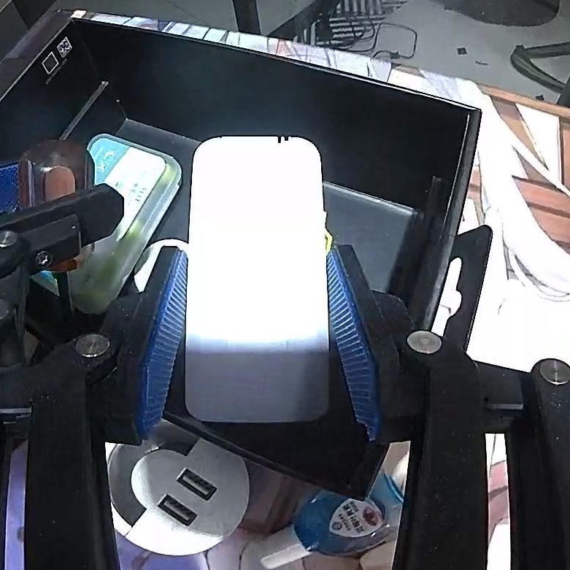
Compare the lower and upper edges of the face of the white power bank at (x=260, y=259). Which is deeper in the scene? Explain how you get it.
Normal (right, down, forward): x=0.04, y=-0.16, z=-0.99
Result: the upper edge
